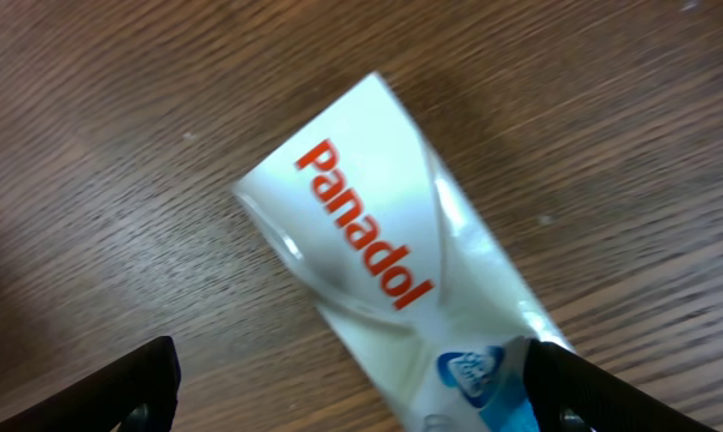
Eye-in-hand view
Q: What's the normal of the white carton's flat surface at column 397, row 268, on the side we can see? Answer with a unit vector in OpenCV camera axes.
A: (-0.17, 0.13, -0.98)
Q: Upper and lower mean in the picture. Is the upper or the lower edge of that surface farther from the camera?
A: lower
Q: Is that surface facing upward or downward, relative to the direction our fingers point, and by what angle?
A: 17 degrees up
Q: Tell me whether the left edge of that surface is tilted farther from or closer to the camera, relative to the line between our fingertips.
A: farther
